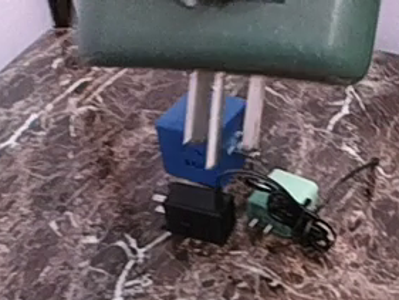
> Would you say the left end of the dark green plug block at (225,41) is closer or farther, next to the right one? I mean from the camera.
Farther
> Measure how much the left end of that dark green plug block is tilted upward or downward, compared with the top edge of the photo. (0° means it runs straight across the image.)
2° up
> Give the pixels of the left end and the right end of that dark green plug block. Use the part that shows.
(77,44) and (373,55)
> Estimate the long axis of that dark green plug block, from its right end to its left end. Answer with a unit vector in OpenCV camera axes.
x=-0.98, y=-0.06, z=0.19
